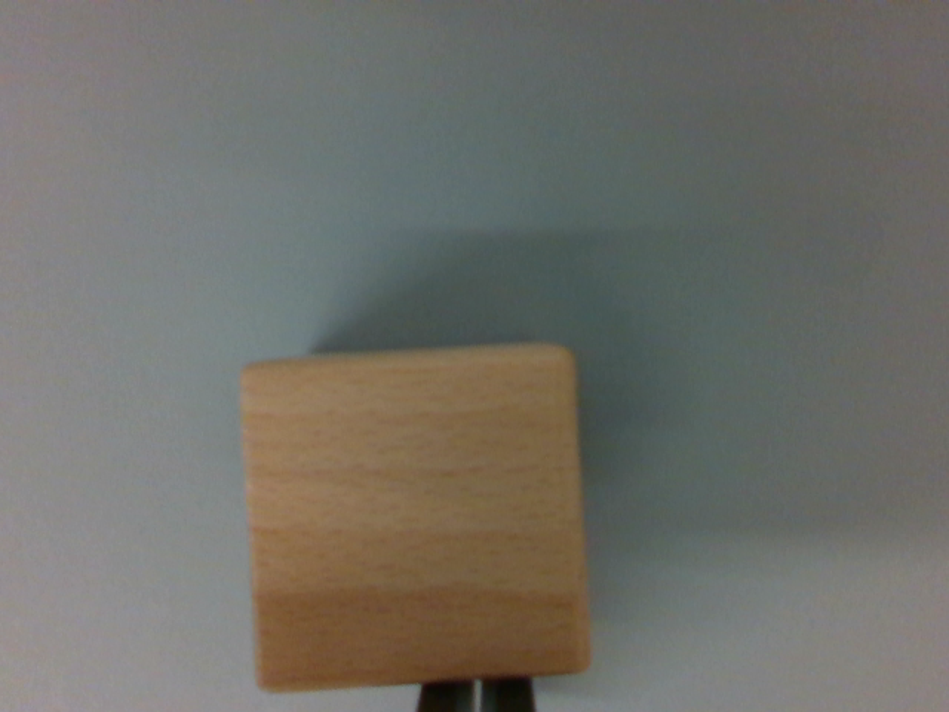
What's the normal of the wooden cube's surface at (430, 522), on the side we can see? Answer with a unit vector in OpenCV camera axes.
(-0.03, 0.00, -1.00)
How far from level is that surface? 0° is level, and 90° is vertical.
4 deg.
